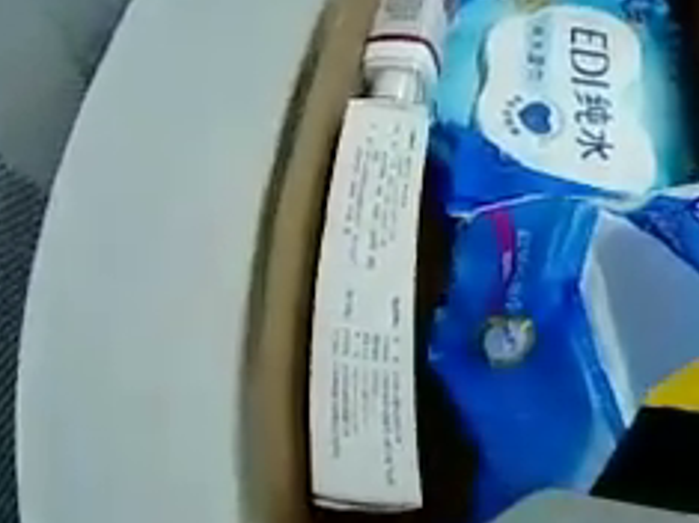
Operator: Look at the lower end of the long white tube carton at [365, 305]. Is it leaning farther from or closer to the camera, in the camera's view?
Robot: closer to the camera
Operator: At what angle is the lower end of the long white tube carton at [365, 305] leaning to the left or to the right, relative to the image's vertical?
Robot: 1° to the left
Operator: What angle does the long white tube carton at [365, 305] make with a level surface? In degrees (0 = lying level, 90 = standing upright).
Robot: 1°
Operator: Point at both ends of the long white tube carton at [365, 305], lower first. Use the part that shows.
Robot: [376, 511] and [386, 98]
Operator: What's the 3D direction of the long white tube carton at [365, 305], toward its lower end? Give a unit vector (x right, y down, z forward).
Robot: x=-0.12, y=0.92, z=-0.38
